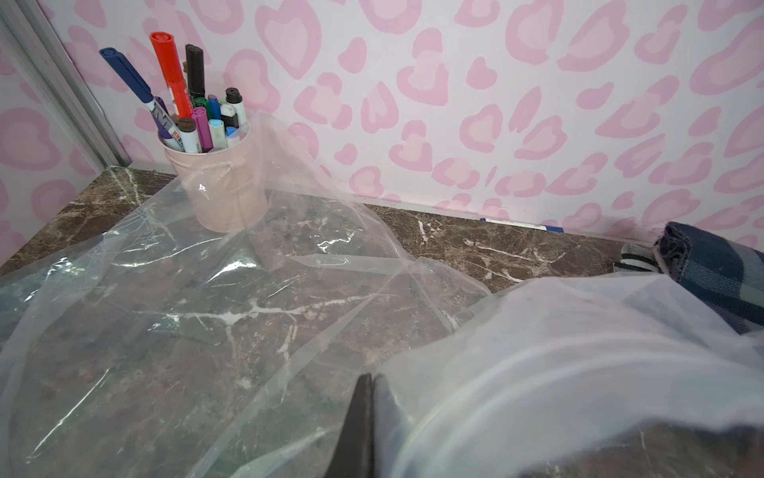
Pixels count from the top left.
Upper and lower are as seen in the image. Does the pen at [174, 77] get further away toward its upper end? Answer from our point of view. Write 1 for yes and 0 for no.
0
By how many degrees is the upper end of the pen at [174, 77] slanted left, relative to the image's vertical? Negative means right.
17
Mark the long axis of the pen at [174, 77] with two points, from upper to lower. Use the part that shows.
[159, 31] and [186, 117]
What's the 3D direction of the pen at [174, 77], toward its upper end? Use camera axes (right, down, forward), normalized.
x=0.26, y=-0.58, z=-0.77
